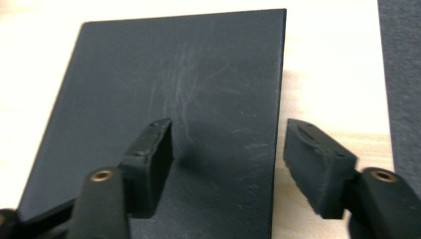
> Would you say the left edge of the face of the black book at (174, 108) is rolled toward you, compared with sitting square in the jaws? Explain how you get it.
Normal (right, down, forward): (-0.21, -0.29, -0.93)
Line between the fingertips: (1.00, 0.01, 0.01)
Result: No.
